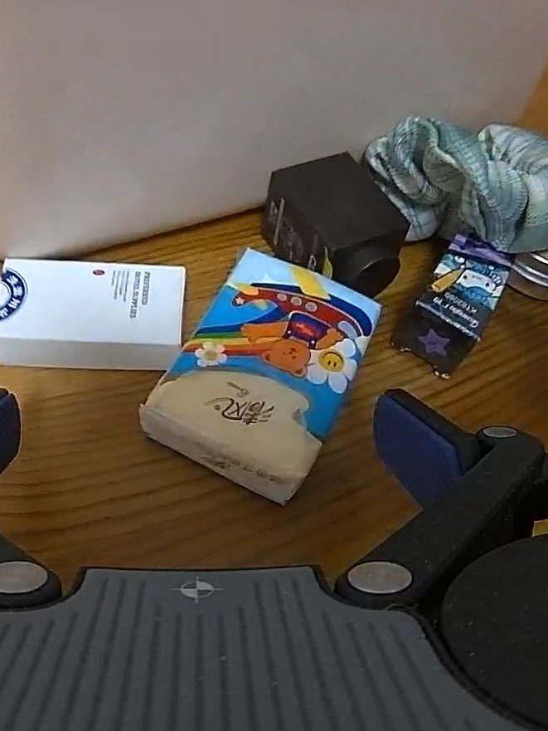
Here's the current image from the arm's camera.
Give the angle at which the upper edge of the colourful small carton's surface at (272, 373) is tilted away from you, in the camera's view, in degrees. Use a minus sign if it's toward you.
31

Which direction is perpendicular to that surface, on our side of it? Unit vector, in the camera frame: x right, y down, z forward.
[0.10, -0.52, -0.85]

